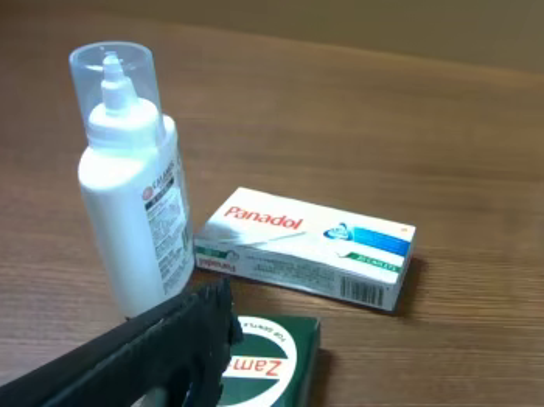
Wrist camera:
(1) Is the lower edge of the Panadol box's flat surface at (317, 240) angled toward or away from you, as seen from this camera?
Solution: Toward.
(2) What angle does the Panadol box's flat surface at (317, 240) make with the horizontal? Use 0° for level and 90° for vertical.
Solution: 2 degrees.
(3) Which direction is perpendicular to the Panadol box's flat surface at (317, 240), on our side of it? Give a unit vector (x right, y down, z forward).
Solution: x=-0.06, y=-0.75, z=-0.66
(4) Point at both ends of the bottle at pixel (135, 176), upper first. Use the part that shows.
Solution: (113, 42) and (157, 309)
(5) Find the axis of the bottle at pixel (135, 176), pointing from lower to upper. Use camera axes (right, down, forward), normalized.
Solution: x=-0.07, y=-0.87, z=-0.49
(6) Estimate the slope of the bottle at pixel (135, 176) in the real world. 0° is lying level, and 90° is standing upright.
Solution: 79 degrees.
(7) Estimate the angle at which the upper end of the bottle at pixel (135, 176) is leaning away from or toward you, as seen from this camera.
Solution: Toward by 26 degrees.
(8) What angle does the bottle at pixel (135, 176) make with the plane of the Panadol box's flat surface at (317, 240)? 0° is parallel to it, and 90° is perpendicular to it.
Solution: 78 degrees.
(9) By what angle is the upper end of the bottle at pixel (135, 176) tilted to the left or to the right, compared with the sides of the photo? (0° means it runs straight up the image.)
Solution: Left by 9 degrees.
